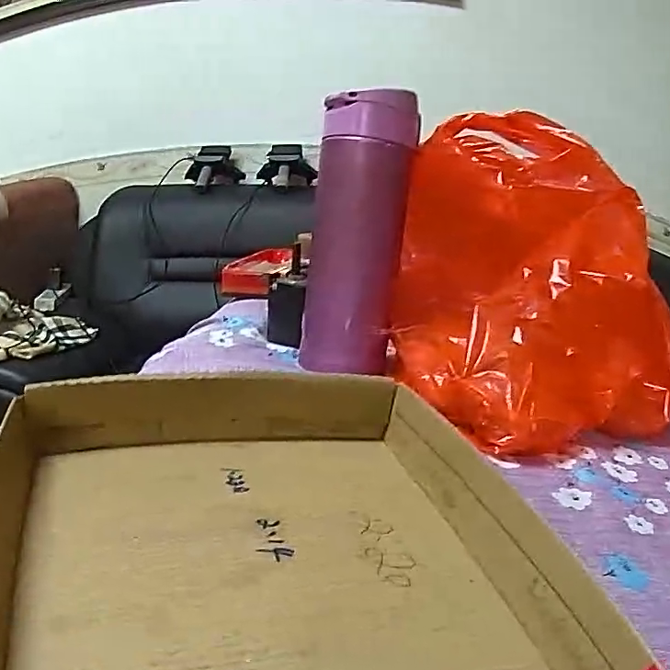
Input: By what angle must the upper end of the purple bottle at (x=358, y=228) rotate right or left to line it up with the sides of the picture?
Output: turn it left by 8°
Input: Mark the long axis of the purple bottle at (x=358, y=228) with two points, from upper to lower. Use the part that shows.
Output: (x=377, y=84) and (x=337, y=375)
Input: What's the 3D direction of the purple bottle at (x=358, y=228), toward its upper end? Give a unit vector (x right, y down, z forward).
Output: (0.15, -0.98, -0.13)
